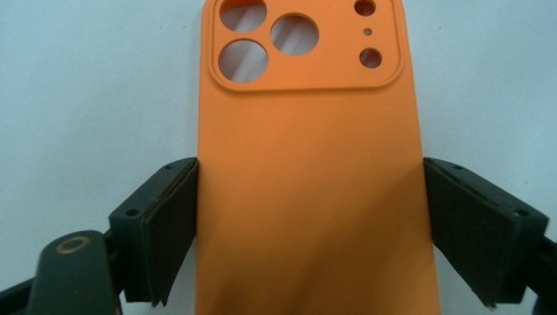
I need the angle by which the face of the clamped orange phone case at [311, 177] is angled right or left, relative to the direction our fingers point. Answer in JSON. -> {"direction": "left", "degrees": 2}
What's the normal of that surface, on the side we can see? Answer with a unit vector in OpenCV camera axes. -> [-0.03, -0.19, -0.98]
